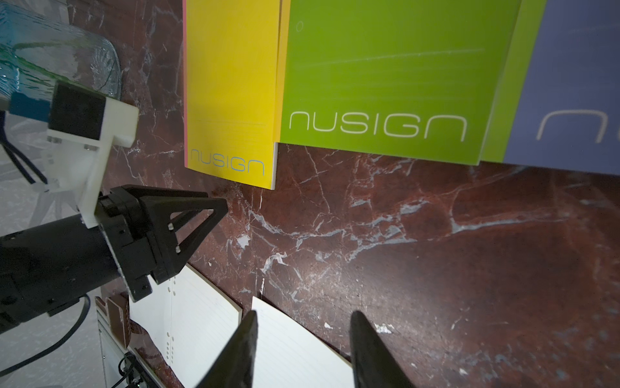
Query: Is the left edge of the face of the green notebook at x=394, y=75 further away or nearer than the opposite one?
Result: further away
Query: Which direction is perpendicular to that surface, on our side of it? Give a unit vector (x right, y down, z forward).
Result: x=-0.50, y=0.10, z=-0.86
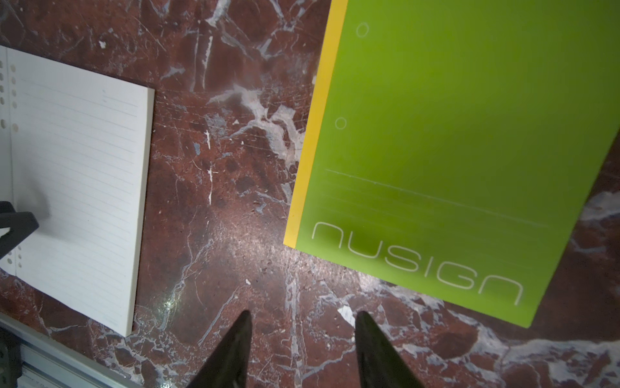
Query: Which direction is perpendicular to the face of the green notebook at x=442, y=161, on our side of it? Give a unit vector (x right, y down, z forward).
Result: x=-0.19, y=0.13, z=-0.97
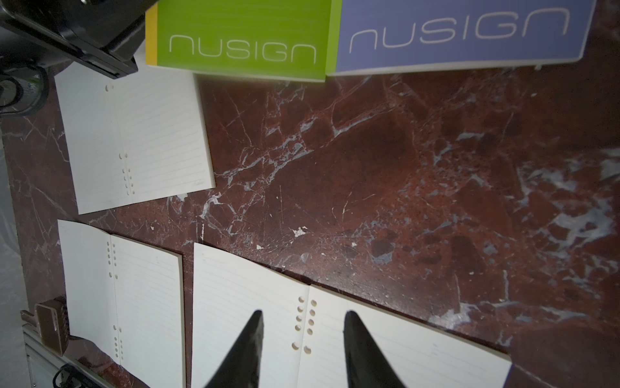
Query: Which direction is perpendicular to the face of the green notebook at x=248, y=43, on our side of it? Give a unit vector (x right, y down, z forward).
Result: x=0.01, y=0.19, z=-0.98
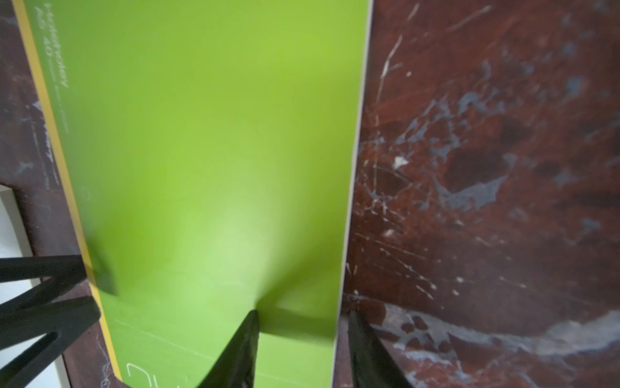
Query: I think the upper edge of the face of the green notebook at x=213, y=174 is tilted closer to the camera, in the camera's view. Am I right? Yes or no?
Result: yes
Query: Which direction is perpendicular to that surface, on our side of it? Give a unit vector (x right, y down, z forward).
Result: x=-0.21, y=0.27, z=-0.94
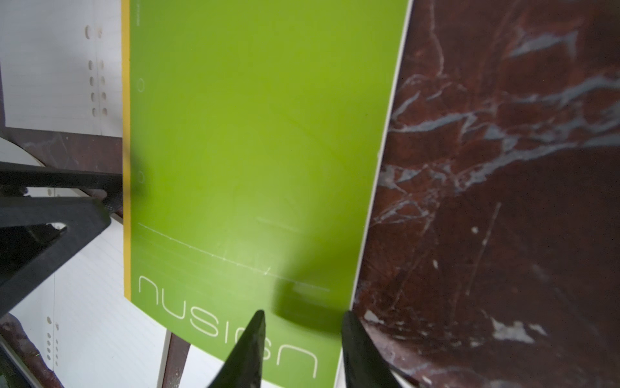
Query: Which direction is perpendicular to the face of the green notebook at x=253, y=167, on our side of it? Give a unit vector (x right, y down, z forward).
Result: x=-0.29, y=0.12, z=-0.95
